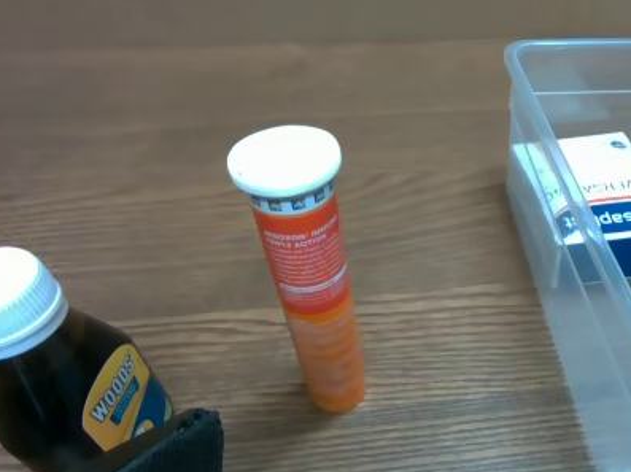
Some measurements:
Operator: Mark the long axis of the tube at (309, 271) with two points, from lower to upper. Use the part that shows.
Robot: (340, 413) and (279, 126)
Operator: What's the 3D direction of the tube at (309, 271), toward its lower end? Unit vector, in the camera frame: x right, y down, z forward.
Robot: [0.13, 0.73, 0.68]
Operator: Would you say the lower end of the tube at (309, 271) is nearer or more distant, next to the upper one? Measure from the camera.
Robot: more distant
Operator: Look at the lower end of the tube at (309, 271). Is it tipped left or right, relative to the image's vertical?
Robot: right
